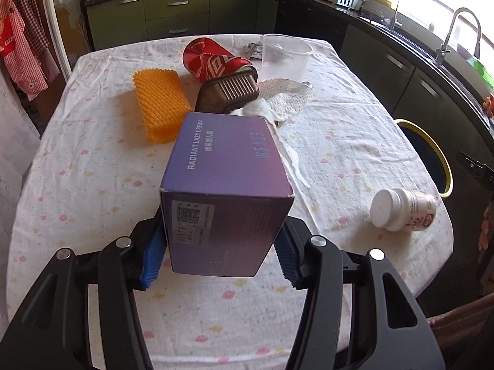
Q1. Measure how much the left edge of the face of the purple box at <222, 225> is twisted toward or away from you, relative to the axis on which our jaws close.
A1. 1° away from me

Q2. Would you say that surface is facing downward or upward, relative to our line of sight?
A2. Downward

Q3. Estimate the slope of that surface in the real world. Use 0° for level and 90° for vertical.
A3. 73°

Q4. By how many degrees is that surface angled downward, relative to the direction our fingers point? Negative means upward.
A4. 17

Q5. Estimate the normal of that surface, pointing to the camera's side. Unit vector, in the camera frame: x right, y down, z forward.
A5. x=0.10, y=0.67, z=-0.74

